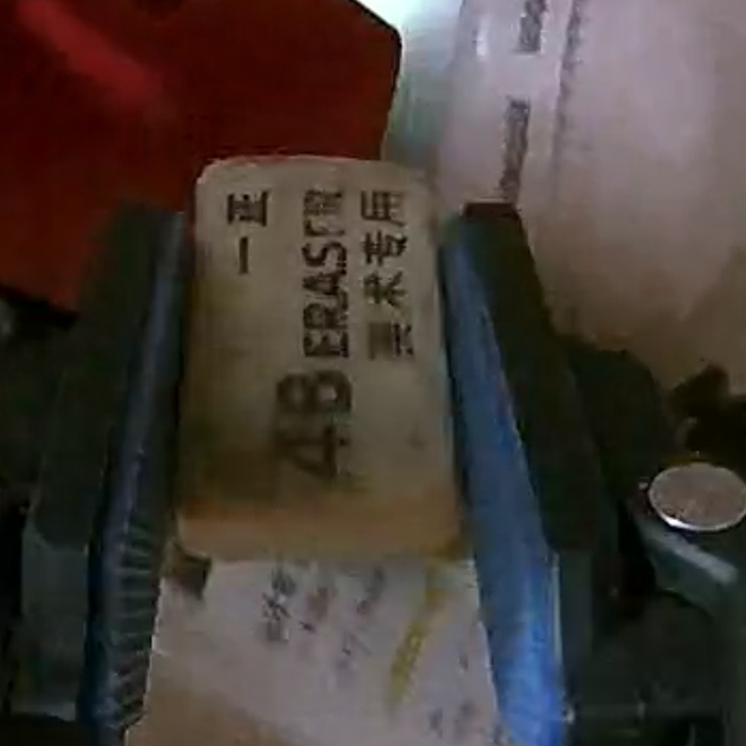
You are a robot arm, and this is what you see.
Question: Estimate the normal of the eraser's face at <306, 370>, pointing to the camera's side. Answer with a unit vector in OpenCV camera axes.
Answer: x=0.08, y=-0.54, z=-0.84

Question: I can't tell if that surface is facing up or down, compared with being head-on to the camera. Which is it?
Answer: Up.

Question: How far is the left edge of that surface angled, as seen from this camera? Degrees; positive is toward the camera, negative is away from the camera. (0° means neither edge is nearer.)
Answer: 3

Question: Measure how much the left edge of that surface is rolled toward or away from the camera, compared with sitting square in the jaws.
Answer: Toward the camera by 2 deg.

